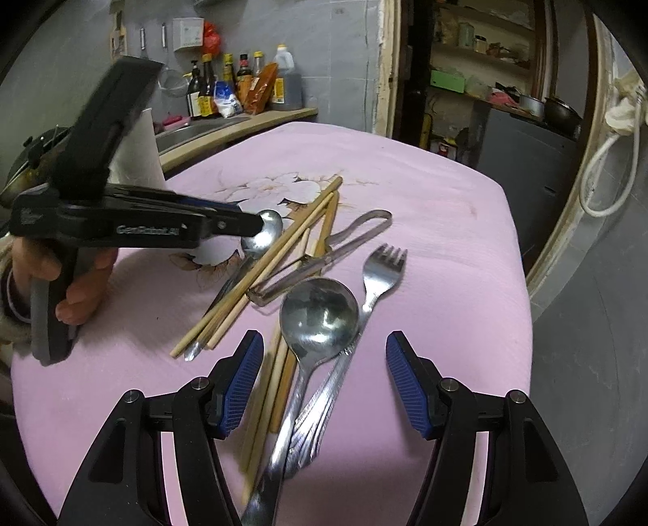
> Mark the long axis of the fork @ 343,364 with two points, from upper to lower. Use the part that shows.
393,245 and 284,476
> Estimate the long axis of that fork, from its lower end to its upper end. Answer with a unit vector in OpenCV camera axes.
x=0.42, y=-0.68, z=0.60
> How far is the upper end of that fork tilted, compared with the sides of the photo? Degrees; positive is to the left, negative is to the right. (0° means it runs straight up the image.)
-25
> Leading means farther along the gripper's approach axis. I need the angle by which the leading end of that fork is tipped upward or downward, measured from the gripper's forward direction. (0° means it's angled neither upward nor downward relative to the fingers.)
36 deg up
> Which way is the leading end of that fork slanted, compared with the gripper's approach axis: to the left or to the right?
right
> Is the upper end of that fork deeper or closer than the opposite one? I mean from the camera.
deeper
